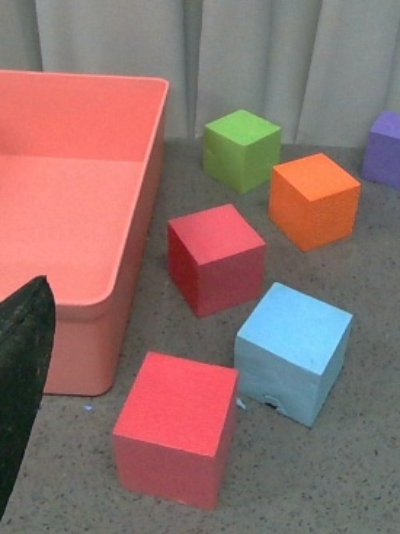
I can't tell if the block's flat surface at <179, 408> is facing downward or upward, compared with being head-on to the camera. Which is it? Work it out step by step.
Normal (right, down, forward): (0.00, -0.74, -0.67)
Result: Up.
